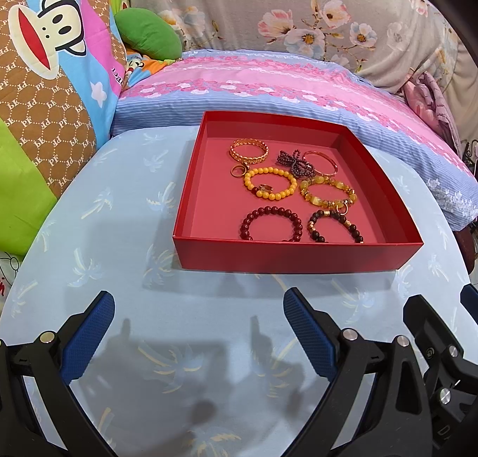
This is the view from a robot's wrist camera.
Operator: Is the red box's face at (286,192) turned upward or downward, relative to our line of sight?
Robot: Up.
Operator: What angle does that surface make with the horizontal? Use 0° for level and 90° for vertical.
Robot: 0 degrees.
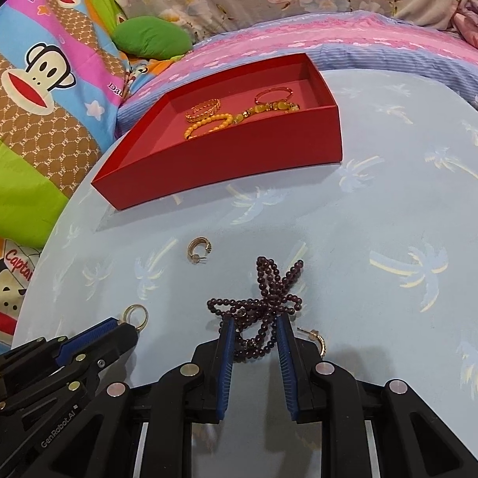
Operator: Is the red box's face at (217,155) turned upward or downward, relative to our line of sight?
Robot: Down.
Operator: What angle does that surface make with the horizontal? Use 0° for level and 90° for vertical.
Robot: 89 degrees.
